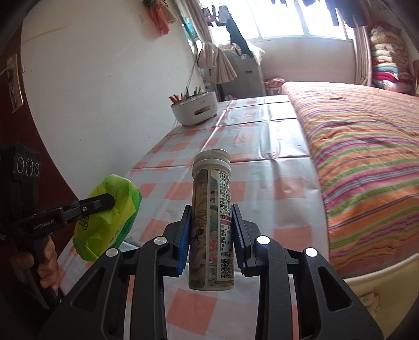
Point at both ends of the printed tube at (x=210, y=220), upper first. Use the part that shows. (x=212, y=148) and (x=209, y=291)
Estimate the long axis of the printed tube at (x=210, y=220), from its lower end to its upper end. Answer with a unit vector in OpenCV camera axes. (0.02, -0.80, 0.60)
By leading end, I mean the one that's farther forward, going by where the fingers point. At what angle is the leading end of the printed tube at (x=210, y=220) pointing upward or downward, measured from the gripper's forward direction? 39 deg up.
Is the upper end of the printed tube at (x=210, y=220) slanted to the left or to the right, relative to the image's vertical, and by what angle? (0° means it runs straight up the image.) 1 deg right.
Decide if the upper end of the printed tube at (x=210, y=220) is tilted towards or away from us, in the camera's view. Away.
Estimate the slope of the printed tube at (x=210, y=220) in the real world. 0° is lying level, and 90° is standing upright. 17 deg.
